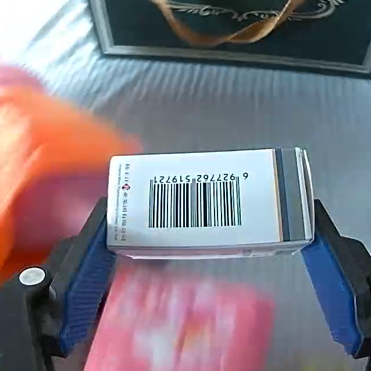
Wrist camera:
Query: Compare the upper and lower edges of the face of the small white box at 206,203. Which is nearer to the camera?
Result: Lower
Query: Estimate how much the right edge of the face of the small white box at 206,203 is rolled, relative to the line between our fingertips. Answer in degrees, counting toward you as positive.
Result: 5
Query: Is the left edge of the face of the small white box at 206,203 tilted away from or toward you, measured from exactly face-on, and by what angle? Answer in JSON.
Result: {"direction": "away", "degrees": 5}
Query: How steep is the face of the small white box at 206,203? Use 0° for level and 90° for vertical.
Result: 12 degrees
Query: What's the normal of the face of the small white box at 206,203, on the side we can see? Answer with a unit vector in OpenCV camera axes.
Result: (-0.14, -0.28, -0.95)
